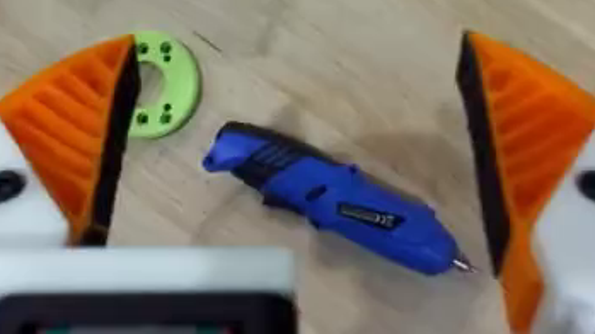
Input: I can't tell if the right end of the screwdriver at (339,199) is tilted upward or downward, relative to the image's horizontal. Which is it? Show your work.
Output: Ends: right (475,268); left (216,135)
Result: Downward.
